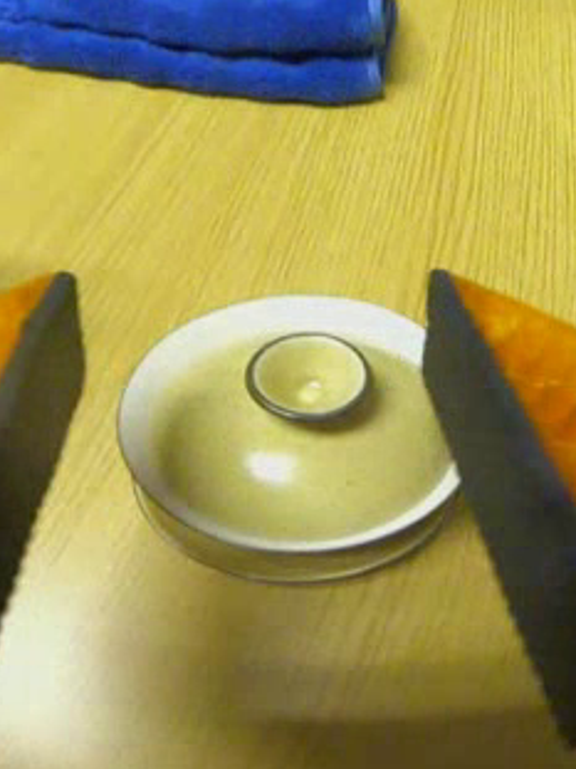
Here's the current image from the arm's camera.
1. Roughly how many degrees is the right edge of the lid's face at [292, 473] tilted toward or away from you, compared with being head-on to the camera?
2° toward
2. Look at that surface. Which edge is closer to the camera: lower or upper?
lower
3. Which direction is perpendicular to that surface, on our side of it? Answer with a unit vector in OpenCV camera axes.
[-0.03, -0.35, -0.94]
